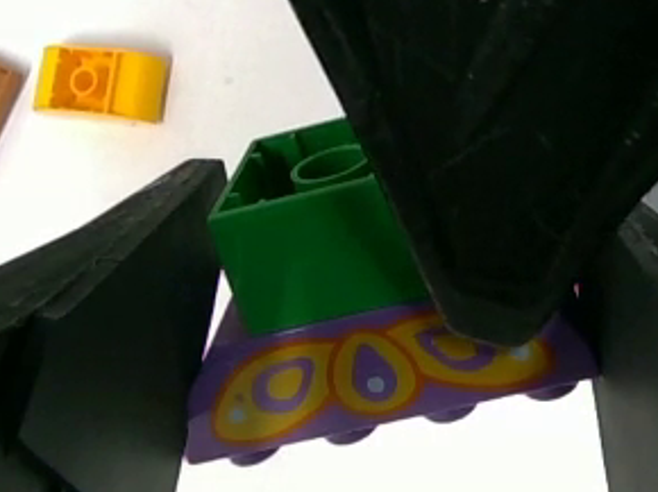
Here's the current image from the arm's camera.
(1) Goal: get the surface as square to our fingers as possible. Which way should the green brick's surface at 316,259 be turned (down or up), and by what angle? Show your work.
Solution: Normal (right, down, forward): (-0.08, 0.43, -0.90)
Fingers: (0.07, -0.87, 0.49)
Result: turn it down by 35 degrees
